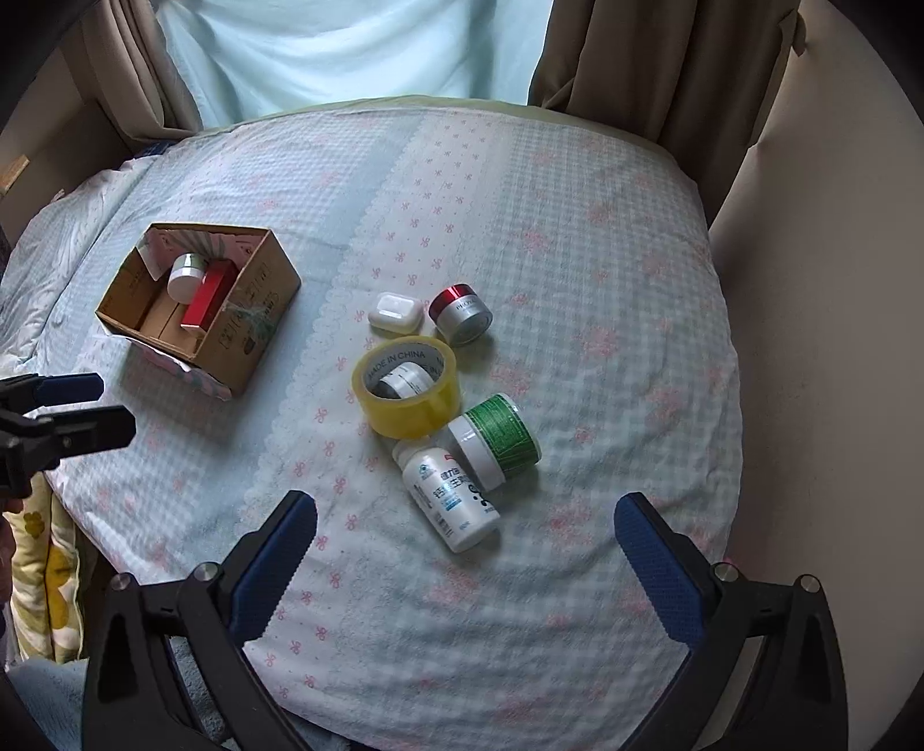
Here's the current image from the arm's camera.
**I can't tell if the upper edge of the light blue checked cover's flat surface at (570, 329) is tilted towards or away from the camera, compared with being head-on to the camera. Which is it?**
away

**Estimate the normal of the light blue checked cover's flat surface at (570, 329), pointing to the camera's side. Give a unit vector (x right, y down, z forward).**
x=-0.03, y=-0.40, z=-0.92

